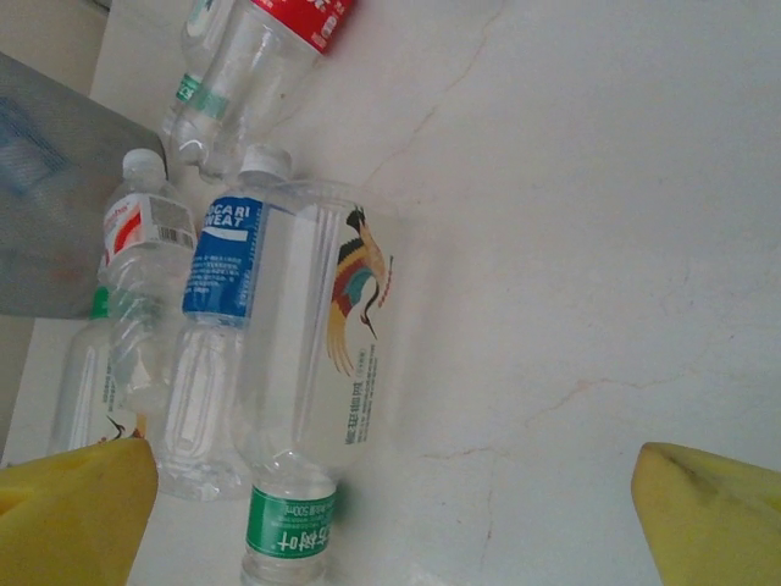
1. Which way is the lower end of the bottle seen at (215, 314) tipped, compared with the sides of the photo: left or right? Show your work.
Ends: lower (180, 499); upper (249, 142)
Result: left
